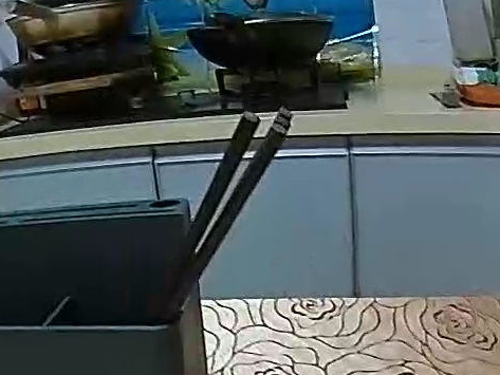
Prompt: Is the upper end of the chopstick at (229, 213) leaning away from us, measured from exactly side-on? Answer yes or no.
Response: no

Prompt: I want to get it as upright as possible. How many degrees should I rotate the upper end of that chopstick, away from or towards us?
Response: turn it away from us by 23 degrees

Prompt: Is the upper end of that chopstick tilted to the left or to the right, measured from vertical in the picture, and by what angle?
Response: right by 32 degrees

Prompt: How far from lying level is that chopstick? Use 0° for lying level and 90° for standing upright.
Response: 52 degrees

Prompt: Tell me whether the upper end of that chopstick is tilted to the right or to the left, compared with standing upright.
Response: right

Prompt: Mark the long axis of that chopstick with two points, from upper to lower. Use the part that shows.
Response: (290, 111) and (165, 314)

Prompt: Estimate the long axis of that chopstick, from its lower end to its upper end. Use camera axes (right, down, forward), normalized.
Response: (0.47, -0.74, -0.49)

